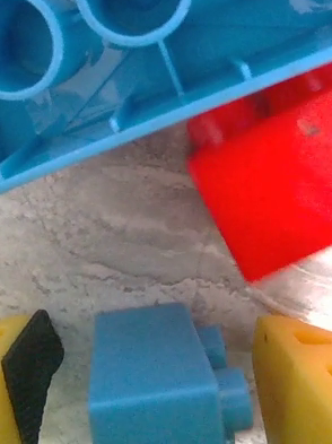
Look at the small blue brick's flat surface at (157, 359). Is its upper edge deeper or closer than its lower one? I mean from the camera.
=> deeper
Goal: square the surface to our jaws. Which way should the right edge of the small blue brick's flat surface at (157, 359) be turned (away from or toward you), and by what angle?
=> turn it 7° away from me
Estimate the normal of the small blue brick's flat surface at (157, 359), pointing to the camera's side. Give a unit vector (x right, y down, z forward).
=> [-0.12, -0.97, -0.21]
